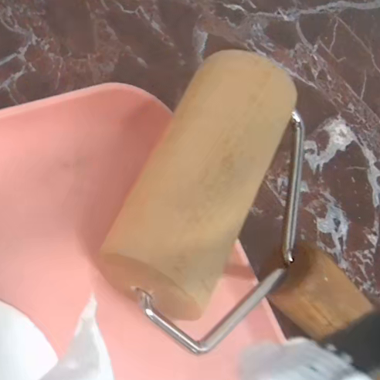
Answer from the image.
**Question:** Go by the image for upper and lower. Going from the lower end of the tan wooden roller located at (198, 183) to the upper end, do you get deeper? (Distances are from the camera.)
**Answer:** Yes

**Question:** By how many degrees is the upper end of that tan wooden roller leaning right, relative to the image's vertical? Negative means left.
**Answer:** 25

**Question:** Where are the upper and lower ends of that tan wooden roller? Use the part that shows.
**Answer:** (257, 55) and (143, 303)

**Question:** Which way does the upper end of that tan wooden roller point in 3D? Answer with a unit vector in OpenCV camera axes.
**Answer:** x=0.37, y=-0.79, z=0.48

